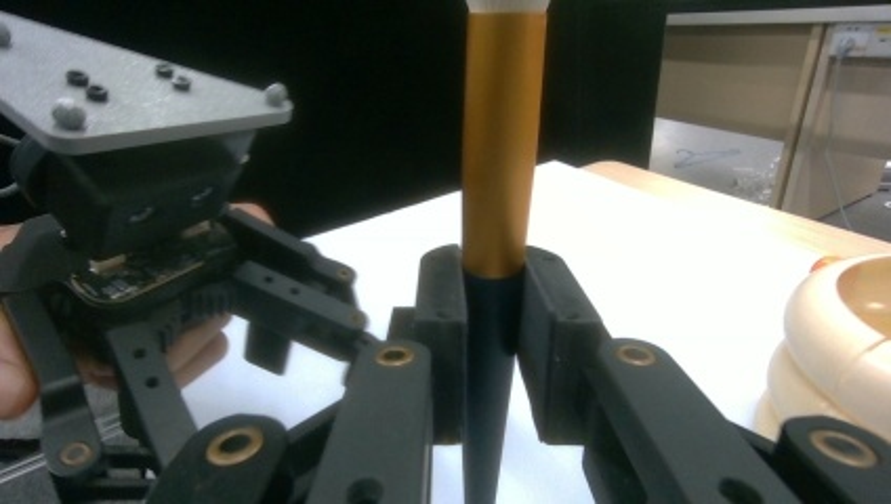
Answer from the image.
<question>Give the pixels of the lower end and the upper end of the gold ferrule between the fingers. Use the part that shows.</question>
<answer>495,277 and 504,13</answer>
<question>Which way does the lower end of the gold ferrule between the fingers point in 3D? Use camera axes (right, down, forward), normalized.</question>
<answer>[0.01, 0.91, 0.41]</answer>
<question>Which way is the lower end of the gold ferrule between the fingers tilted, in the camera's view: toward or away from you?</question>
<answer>Away from me</answer>
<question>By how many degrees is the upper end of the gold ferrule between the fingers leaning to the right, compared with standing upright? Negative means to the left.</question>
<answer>5</answer>
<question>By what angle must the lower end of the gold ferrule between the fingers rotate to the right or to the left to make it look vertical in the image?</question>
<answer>Turn it 2 degrees to the right</answer>
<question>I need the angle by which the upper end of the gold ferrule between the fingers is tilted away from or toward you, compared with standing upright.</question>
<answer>6 degrees away from me</answer>
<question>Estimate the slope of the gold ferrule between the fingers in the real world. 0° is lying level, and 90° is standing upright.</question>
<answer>82 degrees</answer>
